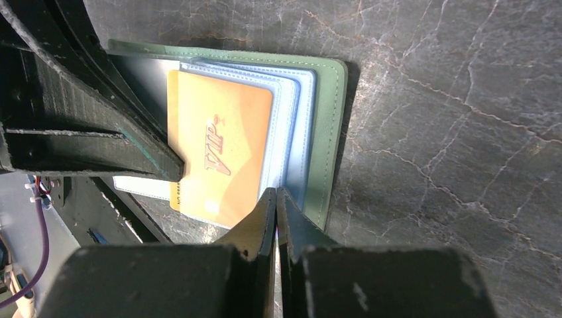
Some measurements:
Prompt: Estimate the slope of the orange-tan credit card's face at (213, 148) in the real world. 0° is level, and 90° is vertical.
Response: 19 degrees

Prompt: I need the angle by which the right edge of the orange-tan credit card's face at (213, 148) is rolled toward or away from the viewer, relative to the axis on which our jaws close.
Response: 17 degrees toward the viewer

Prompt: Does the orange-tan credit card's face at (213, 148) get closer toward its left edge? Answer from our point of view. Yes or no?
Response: No

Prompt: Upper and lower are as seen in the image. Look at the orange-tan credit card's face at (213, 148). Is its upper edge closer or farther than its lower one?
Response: Closer

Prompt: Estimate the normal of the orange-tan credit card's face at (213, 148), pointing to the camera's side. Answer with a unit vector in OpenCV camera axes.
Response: x=-0.29, y=0.32, z=-0.90

